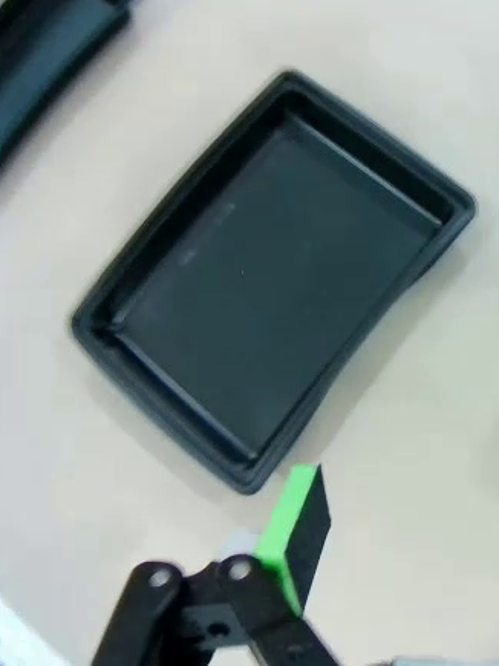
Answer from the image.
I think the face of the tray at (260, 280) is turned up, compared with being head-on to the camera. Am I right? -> Yes.
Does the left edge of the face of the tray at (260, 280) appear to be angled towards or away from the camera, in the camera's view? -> Away from the camera.
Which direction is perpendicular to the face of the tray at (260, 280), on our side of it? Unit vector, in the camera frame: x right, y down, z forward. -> (-0.25, -0.13, -0.96)
